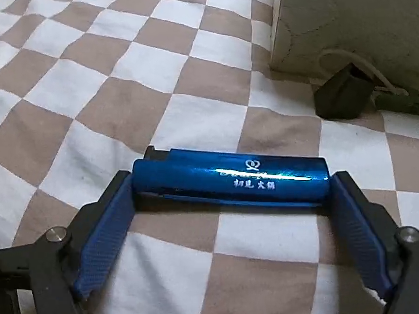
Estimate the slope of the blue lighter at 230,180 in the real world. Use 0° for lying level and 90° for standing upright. 3°.
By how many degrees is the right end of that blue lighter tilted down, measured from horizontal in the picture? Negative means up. 5
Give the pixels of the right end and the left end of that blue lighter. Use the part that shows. 329,186 and 132,168
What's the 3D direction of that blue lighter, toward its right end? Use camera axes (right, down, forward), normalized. (0.99, 0.10, -0.05)
